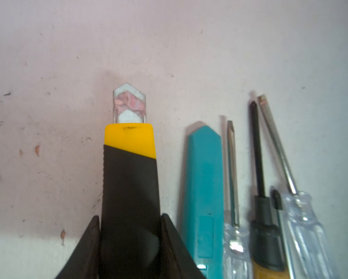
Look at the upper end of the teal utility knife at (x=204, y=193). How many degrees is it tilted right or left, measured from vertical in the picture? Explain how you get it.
Ends: upper (x=205, y=126); lower (x=203, y=277)
Result: right by 1°
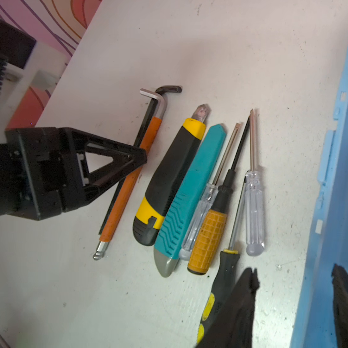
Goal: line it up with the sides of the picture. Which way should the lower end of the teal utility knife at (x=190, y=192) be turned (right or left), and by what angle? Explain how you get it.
Ends: lower (x=154, y=275); upper (x=220, y=124)
Result: turn it right by 24°
